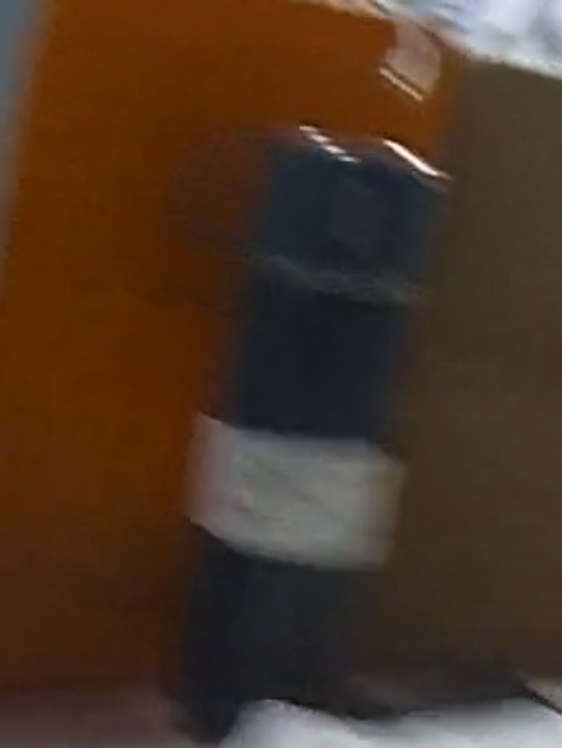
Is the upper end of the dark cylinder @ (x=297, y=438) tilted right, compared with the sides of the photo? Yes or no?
yes
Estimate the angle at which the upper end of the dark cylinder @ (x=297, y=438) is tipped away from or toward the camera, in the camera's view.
toward by 7 deg
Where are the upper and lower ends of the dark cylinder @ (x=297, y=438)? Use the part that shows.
(x=354, y=135) and (x=257, y=744)
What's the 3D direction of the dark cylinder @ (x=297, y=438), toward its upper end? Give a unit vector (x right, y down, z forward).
(0.15, -0.99, -0.08)
